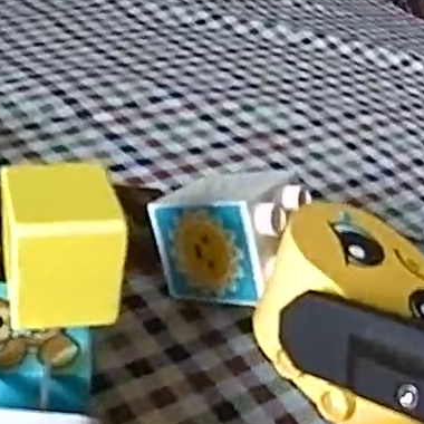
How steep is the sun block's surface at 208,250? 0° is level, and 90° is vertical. 84 degrees
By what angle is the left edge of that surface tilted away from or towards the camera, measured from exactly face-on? 36 degrees away from the camera
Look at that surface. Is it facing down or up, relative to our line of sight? down
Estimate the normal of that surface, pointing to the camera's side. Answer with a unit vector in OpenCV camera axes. [-0.55, 0.28, -0.79]
